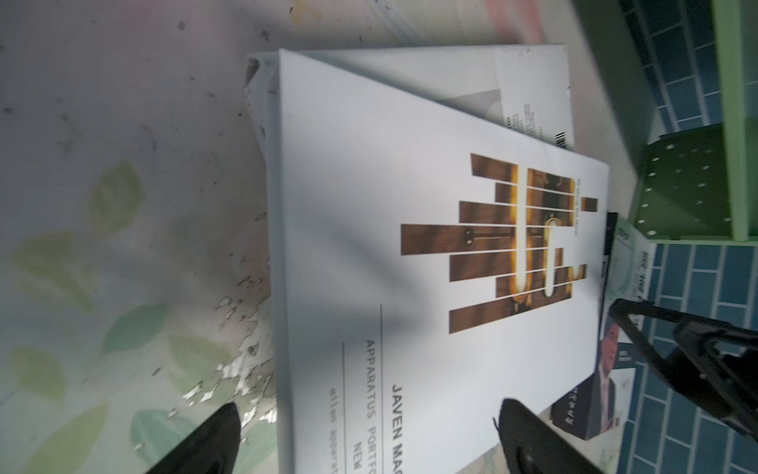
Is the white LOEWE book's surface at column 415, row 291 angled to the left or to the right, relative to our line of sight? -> right
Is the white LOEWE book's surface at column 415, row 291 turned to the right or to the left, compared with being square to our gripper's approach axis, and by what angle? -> 35° right
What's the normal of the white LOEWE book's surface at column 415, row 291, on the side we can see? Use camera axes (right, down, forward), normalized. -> x=0.58, y=-0.04, z=-0.81
